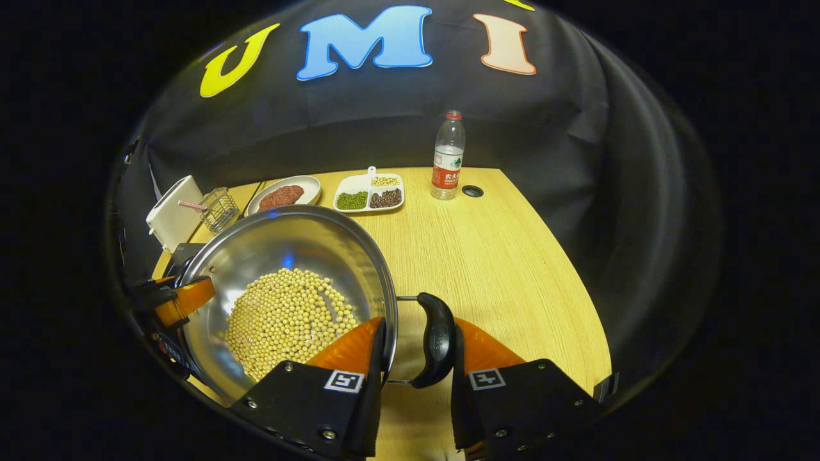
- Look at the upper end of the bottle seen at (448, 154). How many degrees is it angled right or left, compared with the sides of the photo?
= Right by 7°.
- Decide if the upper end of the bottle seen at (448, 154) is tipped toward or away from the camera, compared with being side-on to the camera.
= Toward.
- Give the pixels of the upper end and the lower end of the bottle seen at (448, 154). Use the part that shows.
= (453, 110) and (442, 199)
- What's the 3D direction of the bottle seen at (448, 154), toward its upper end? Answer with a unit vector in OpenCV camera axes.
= [0.04, -0.82, -0.56]
